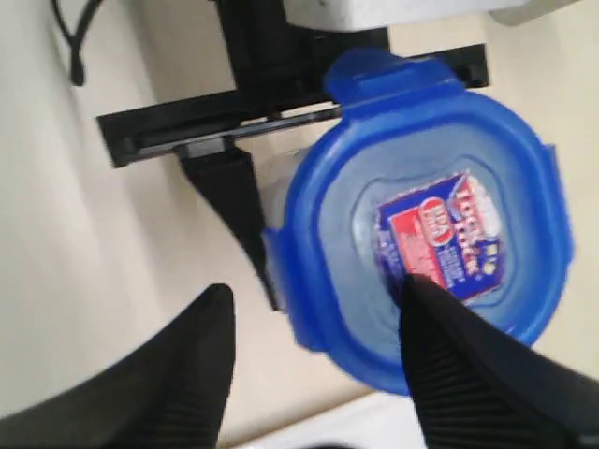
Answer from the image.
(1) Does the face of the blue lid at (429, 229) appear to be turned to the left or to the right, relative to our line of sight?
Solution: to the right
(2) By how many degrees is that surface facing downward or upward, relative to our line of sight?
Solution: downward by 7°
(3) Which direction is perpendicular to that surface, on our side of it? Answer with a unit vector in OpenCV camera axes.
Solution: x=0.32, y=0.09, z=-0.94
